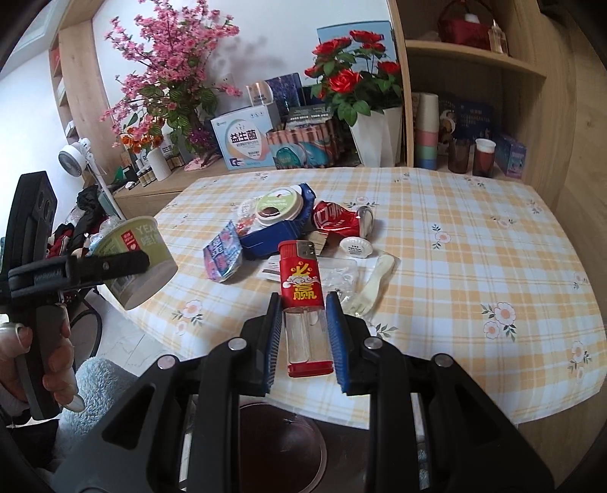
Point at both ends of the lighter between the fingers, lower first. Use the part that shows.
(311, 376) and (296, 240)
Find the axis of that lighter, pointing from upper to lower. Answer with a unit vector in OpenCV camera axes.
[0.10, 0.79, -0.61]
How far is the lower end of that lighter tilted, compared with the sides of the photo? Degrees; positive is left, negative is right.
-7
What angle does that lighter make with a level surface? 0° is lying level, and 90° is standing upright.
12°
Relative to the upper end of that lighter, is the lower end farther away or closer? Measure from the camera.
closer
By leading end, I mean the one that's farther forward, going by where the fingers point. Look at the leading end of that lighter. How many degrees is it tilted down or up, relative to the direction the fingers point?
36° up
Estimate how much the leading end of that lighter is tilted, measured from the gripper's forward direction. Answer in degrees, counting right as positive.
-7
